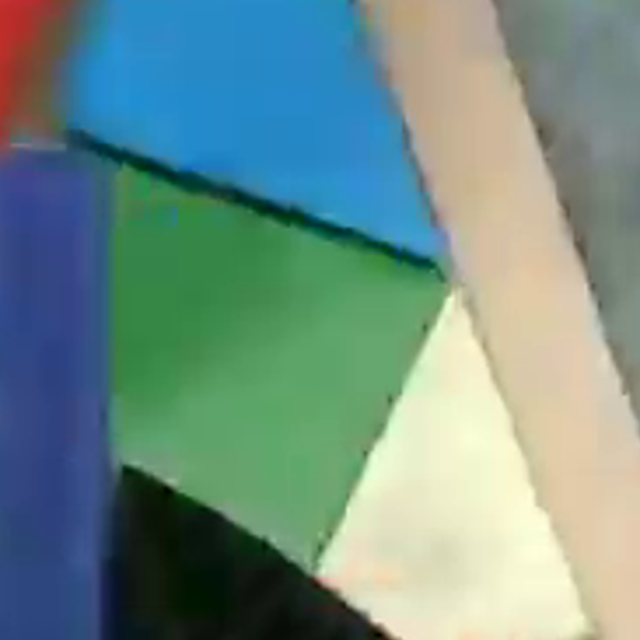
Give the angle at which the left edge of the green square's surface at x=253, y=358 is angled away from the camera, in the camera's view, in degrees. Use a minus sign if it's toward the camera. -3
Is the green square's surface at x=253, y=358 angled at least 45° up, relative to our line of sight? nope
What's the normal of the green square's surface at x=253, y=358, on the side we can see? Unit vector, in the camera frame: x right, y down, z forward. [0.09, 0.38, -0.92]
